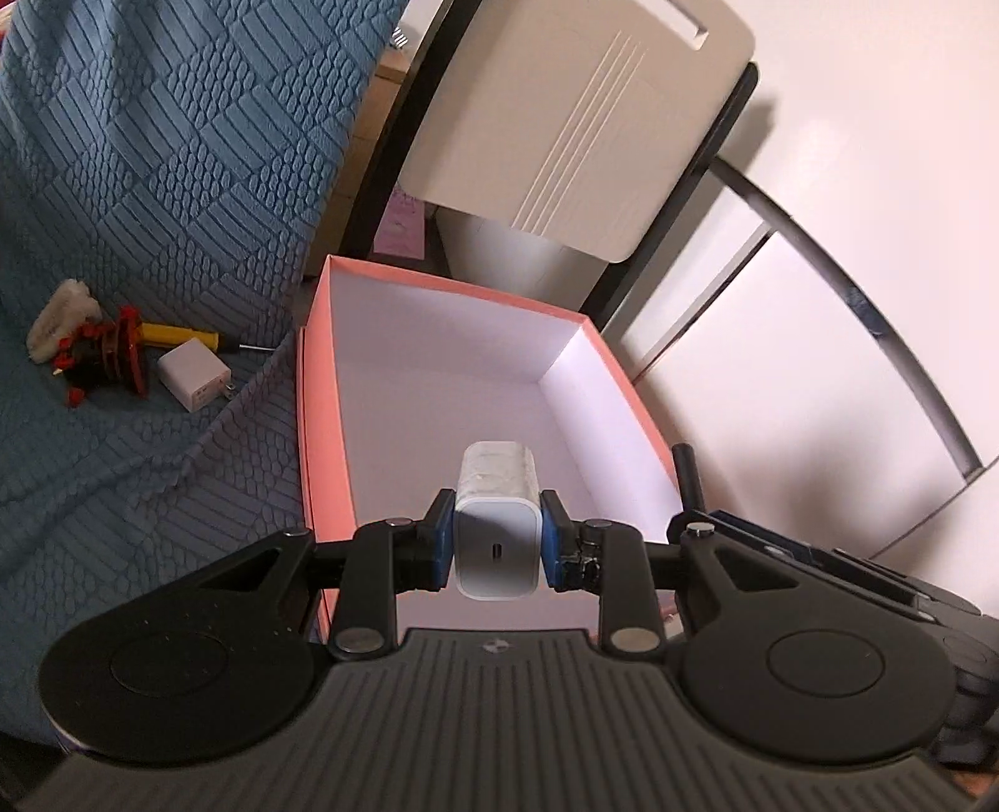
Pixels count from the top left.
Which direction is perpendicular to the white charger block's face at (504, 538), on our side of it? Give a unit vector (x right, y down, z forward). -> [-0.02, 0.27, -0.96]
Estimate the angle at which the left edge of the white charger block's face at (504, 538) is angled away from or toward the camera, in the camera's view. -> away from the camera by 1 degree
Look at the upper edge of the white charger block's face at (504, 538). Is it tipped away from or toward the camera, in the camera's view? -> toward the camera
